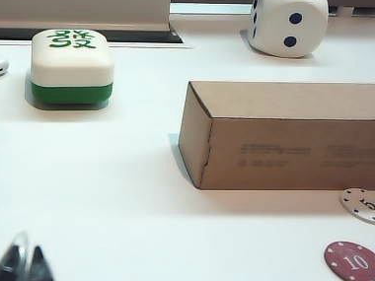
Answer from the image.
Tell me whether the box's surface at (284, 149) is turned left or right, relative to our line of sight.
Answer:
right
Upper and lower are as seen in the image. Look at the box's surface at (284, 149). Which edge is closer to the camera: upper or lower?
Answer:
the upper edge
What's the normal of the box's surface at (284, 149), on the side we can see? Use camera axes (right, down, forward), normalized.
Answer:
(0.26, 0.53, -0.81)
